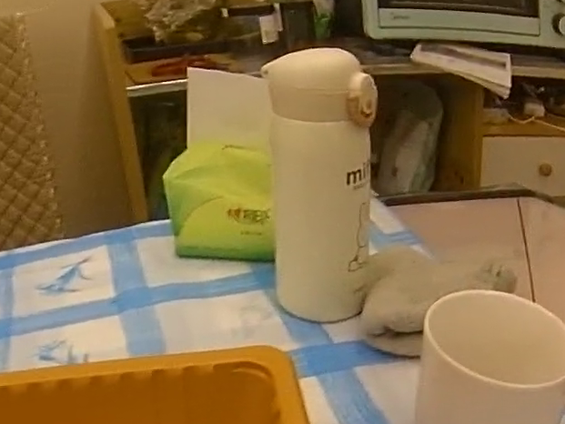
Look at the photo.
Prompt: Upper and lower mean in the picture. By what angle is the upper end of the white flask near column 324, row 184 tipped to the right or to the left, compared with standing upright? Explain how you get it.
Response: Ends: upper column 322, row 47; lower column 318, row 321
Axis, lower to upper (right, down, forward): (0.01, -0.92, -0.40)
Up: (-0.03, -0.92, -0.40)
Result: 2 degrees right.

